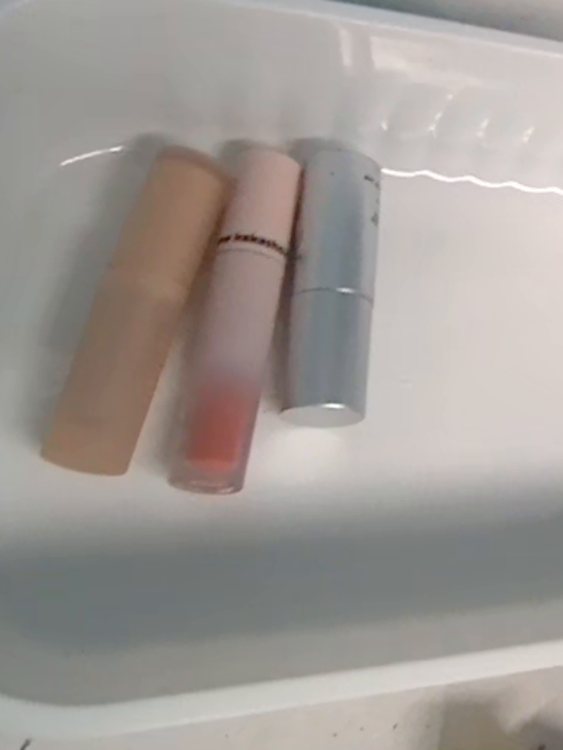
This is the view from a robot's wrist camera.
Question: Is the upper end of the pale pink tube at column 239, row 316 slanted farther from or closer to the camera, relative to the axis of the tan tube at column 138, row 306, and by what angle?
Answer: 4° farther

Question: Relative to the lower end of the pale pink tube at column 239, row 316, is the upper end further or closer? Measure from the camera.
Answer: further

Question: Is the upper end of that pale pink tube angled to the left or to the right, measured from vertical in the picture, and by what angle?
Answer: 11° right

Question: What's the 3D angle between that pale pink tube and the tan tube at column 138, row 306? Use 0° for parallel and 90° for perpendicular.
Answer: 8°

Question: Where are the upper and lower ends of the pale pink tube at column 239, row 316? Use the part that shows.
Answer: column 270, row 148 and column 206, row 492

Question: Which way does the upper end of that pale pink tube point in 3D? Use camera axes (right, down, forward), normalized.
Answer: x=0.13, y=-0.95, z=0.28

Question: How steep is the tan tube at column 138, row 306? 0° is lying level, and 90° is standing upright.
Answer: 3°

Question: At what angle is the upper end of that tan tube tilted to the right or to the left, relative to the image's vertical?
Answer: 20° right

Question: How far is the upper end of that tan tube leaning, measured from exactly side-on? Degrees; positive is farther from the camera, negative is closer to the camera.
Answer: 15

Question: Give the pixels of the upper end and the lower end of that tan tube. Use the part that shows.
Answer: column 193, row 152 and column 79, row 471

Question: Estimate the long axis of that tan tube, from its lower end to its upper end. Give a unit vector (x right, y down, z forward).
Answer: x=0.25, y=-0.94, z=0.22

